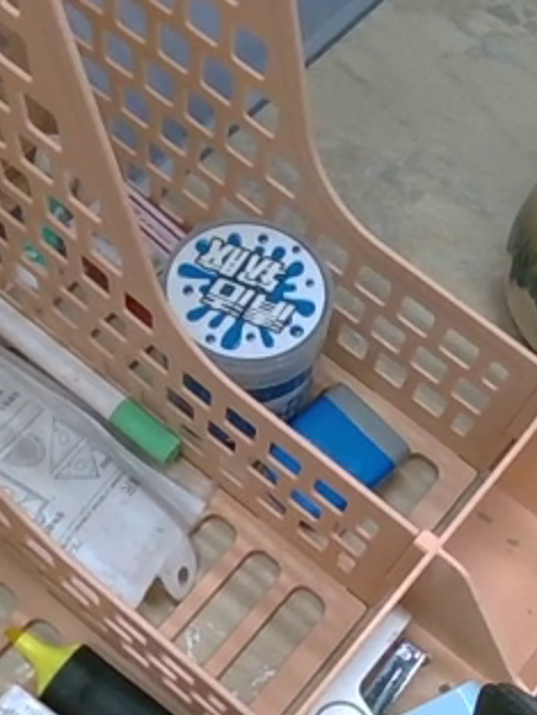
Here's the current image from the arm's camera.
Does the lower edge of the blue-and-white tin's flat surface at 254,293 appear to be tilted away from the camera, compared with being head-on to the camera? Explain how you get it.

Normal (right, down, forward): [0.10, -0.51, -0.86]
Result: no

